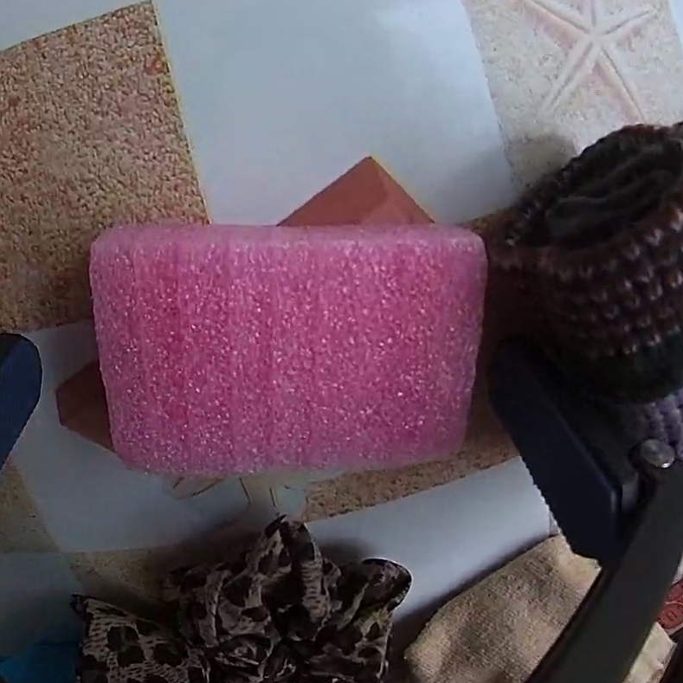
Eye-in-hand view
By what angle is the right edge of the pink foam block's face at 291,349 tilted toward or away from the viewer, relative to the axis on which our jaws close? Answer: 0°
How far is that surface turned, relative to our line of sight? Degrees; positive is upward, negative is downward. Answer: -19
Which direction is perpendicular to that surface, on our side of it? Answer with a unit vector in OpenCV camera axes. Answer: (0.15, 0.31, -0.94)
